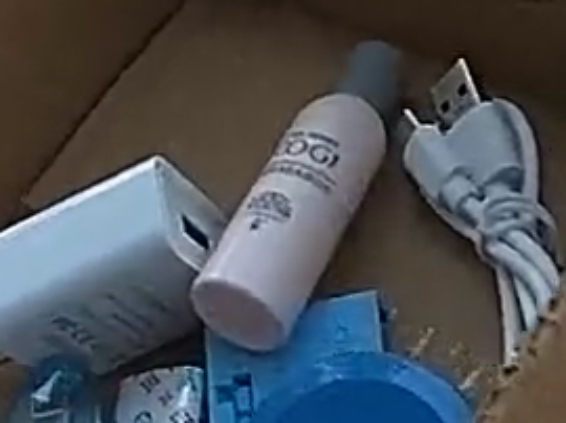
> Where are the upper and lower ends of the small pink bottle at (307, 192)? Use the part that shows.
(397, 49) and (220, 337)
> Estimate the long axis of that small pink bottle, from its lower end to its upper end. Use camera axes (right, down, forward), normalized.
x=0.44, y=-0.70, z=0.57
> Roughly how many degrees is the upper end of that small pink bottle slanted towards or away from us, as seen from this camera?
Away from us by 37°
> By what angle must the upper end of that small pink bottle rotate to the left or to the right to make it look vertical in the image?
Turn it to the left by 32°
